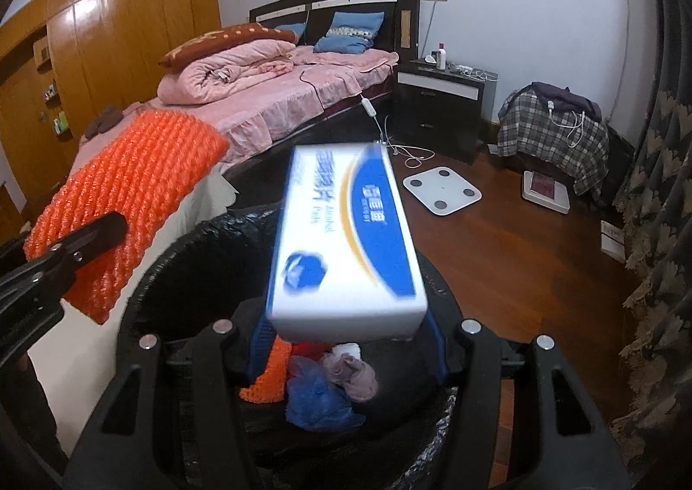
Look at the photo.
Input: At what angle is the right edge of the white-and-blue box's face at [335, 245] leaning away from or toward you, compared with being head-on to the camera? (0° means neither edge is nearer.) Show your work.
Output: Normal (right, down, forward): (-0.02, -0.57, -0.82)
Result: 4° toward
